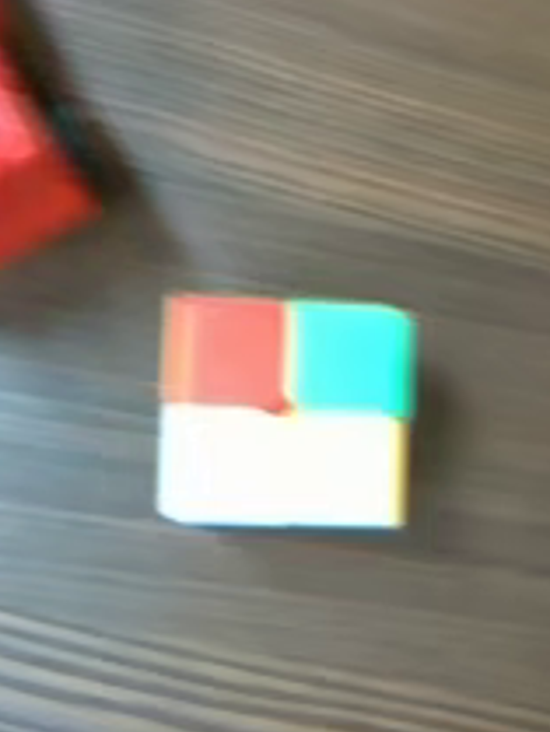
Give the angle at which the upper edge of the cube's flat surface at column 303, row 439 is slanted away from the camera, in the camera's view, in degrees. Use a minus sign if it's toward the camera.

3

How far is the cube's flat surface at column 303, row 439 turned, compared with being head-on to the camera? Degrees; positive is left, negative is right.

2

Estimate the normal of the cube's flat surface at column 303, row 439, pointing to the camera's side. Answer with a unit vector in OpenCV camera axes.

x=-0.06, y=-0.12, z=-0.99

